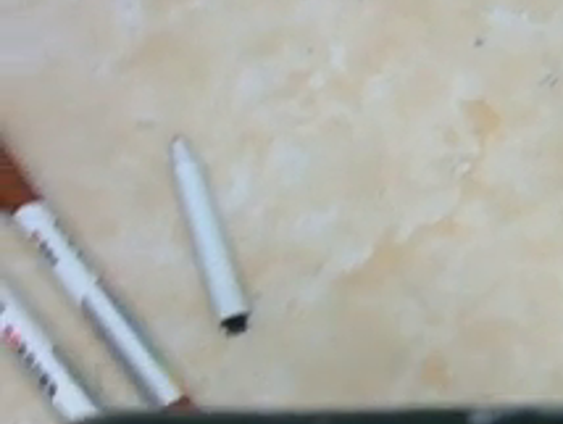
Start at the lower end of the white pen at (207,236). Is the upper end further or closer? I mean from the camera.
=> Further.
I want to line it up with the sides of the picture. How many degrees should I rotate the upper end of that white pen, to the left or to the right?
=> Turn it 17 deg right.
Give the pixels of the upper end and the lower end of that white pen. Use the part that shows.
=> (177,138) and (237,333)
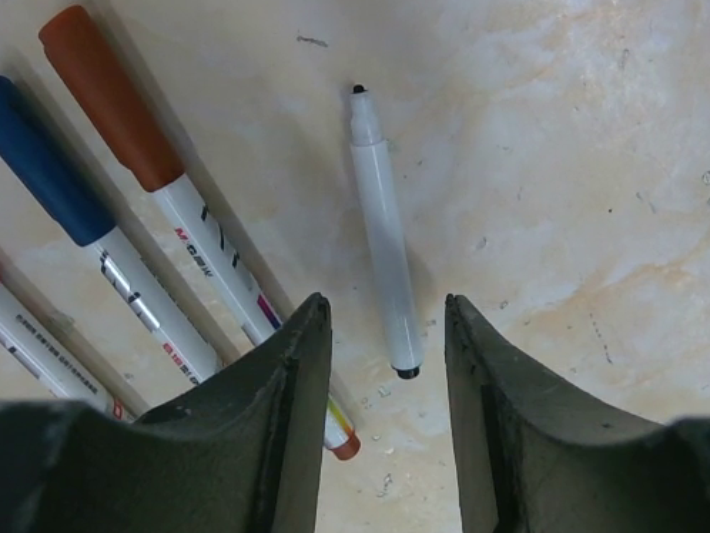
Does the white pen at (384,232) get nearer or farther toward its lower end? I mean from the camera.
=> Farther.
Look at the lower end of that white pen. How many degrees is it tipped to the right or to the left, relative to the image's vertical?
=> 10 deg right.
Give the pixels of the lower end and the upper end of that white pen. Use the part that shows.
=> (410,378) and (358,84)
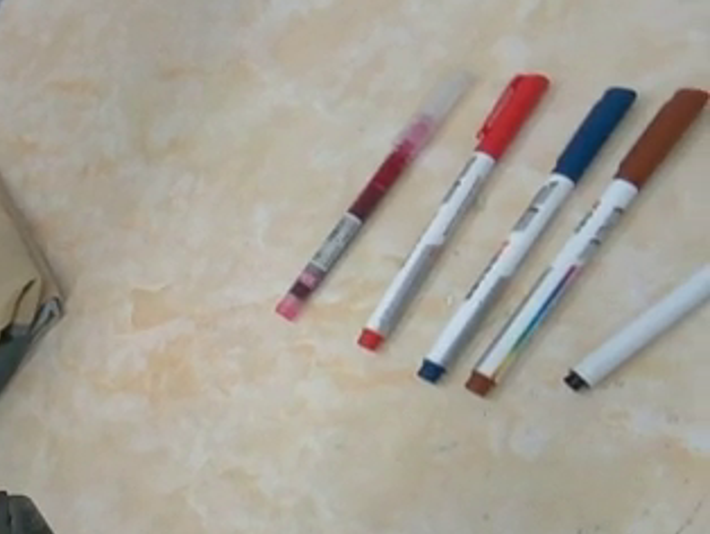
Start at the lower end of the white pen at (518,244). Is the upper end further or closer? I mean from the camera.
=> Further.
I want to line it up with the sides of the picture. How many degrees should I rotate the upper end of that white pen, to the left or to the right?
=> Turn it 34 deg left.
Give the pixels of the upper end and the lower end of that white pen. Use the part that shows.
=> (625,88) and (425,380)
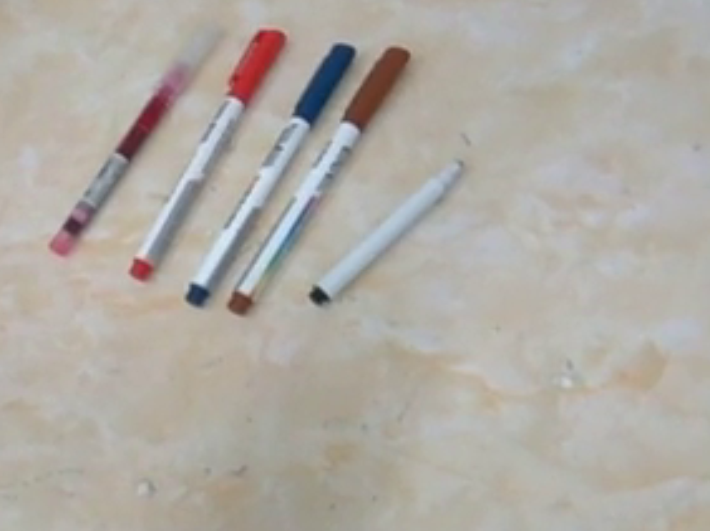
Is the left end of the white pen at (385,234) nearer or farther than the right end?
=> Nearer.
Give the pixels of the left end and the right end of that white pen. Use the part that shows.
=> (312,300) and (464,164)
